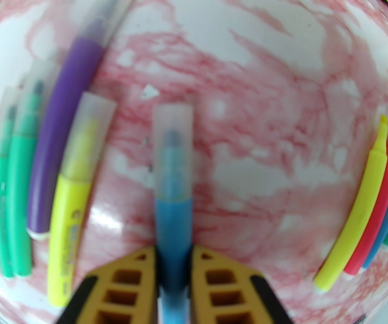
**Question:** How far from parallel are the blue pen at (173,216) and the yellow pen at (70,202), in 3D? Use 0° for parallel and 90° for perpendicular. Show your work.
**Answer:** Ends: upper (173,103); lower (173,323)
Axis, lower to upper (right, down, forward): x=0.01, y=-0.99, z=-0.13
Other ends: upper (100,96); lower (59,306)
Other axis, lower to upper: x=0.35, y=-0.93, z=-0.08
Result: 20°

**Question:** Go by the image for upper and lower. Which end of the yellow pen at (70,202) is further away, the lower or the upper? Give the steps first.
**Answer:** Ends: upper (100,96); lower (59,306)
Axis, lower to upper (right, down, forward): x=0.35, y=-0.93, z=-0.08
Result: the lower end

